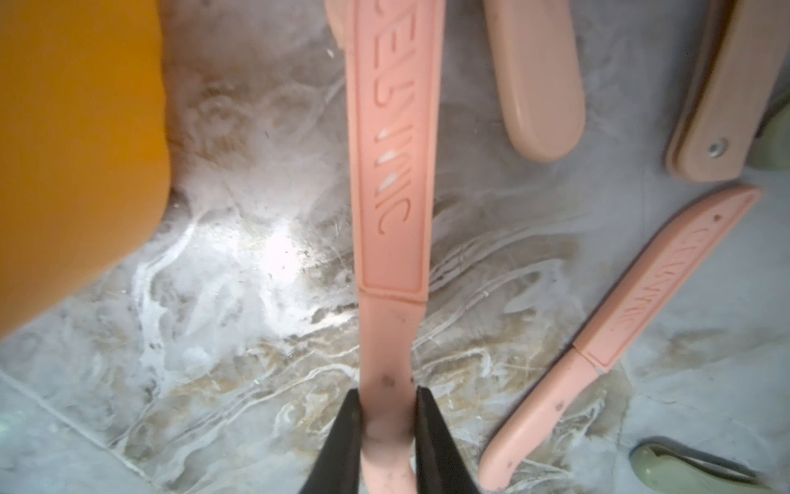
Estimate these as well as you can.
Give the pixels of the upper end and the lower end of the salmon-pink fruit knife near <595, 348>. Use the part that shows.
<737, 181> and <479, 483>

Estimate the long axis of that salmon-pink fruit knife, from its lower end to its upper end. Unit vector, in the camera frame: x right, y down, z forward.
[0.48, -0.83, -0.27]

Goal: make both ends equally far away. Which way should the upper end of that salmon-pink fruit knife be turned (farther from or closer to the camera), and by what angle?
turn it farther from the camera by 12°

